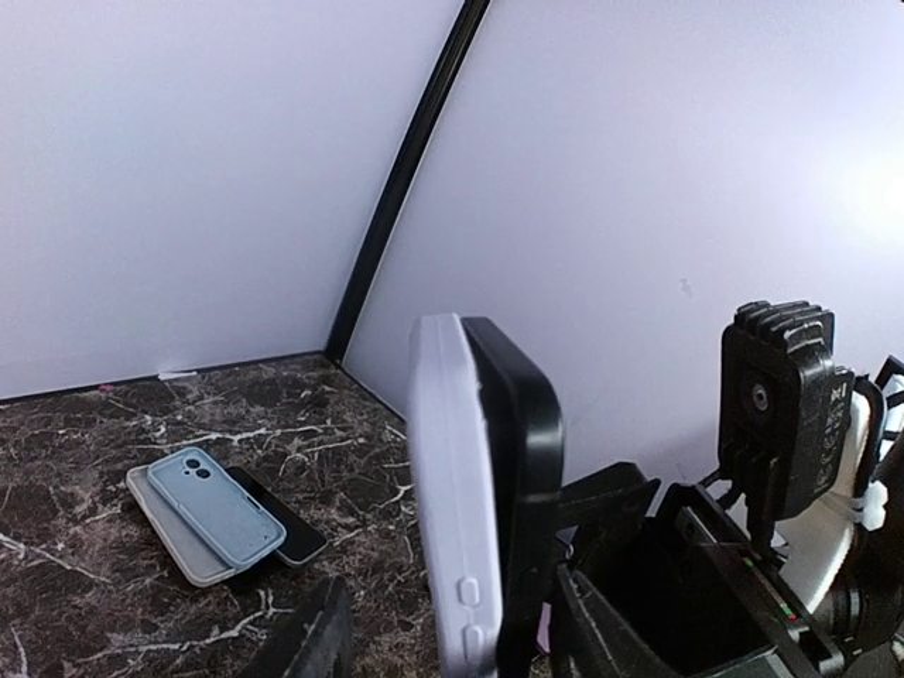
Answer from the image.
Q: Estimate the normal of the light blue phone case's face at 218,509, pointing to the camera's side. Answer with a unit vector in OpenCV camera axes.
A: x=0.39, y=-0.87, z=-0.29
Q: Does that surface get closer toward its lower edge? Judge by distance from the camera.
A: yes
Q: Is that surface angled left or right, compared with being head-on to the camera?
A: right
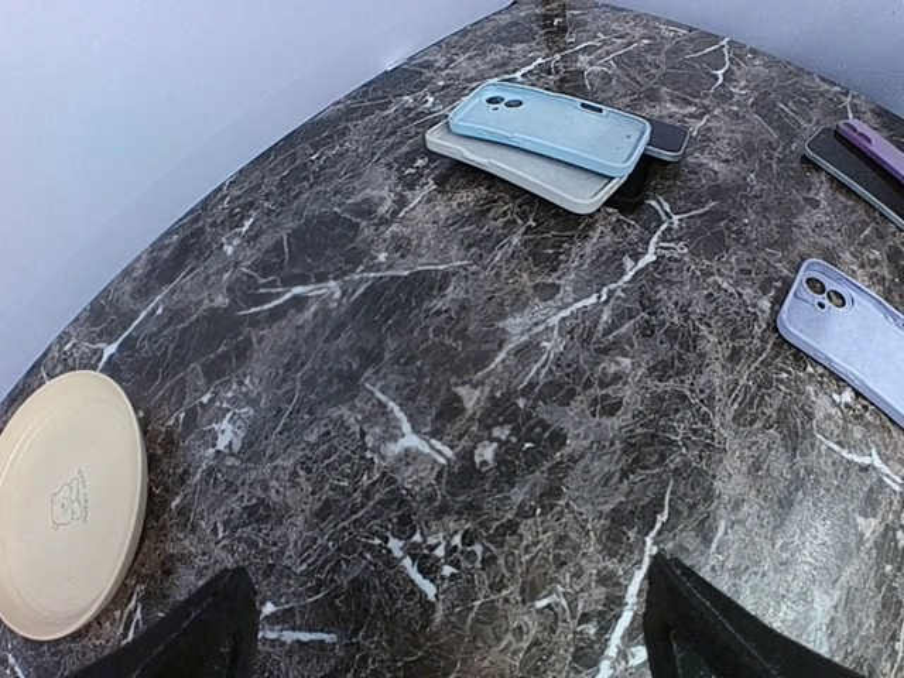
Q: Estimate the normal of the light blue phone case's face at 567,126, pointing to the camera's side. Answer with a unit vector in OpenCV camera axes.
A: x=-0.15, y=-0.55, z=-0.82
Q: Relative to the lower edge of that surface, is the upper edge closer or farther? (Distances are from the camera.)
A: farther
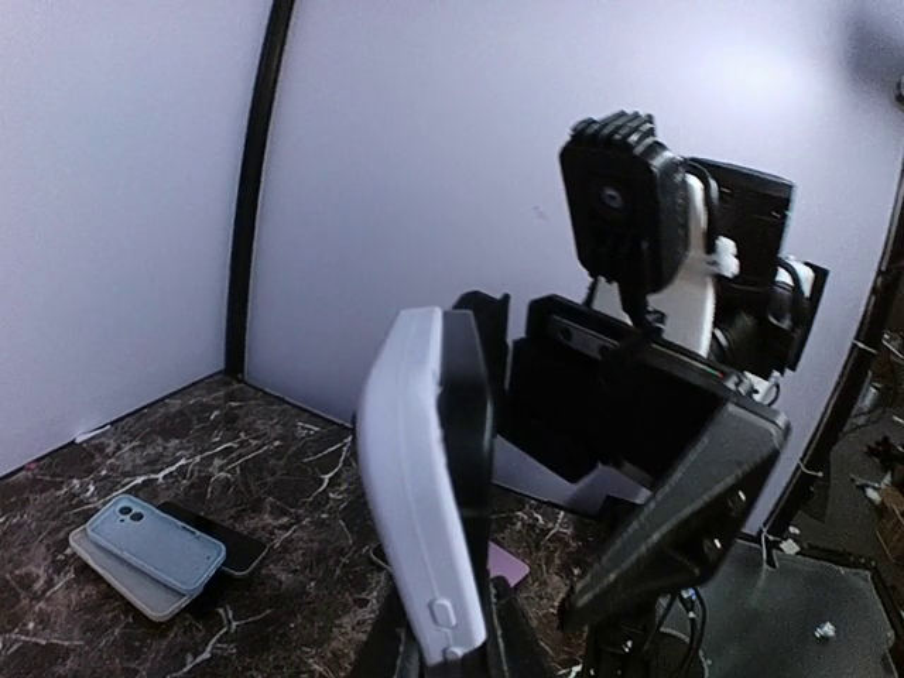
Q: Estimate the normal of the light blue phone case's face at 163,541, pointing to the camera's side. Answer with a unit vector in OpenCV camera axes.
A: x=0.23, y=-0.92, z=-0.30
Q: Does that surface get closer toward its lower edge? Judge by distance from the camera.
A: yes
